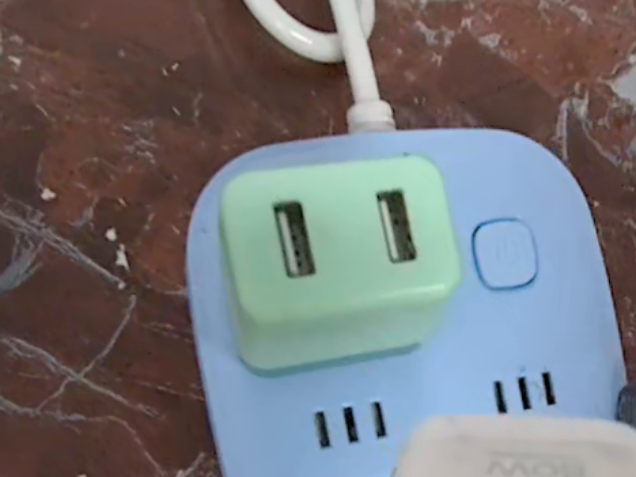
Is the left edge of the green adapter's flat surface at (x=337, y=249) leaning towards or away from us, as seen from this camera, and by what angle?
7° towards us
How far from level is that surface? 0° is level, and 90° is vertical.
2°
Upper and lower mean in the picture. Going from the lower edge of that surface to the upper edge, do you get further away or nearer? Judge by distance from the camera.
further away
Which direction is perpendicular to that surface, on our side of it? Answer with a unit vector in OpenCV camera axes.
x=0.10, y=-0.28, z=-0.96
